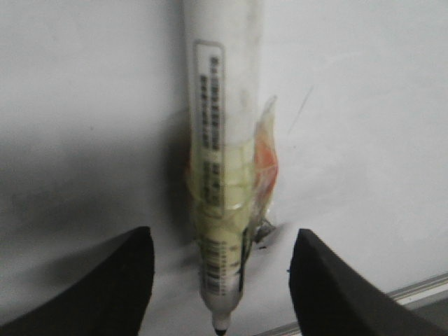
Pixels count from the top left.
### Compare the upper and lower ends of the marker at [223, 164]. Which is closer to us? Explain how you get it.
Ends: upper [221, 0]; lower [225, 334]
Axis, lower to upper (right, down, forward): [-0.01, -0.84, -0.54]
Result: the upper end

